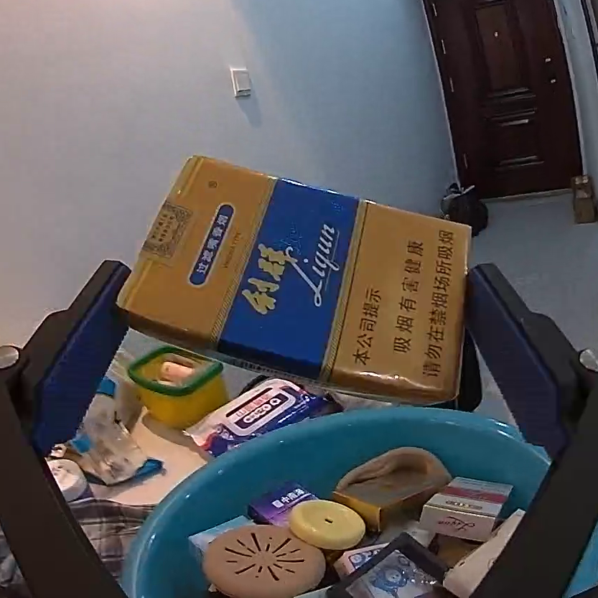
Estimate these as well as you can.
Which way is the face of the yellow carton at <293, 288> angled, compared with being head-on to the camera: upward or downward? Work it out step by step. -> Normal (right, down, forward): (0.07, -0.39, -0.92)
Result: up
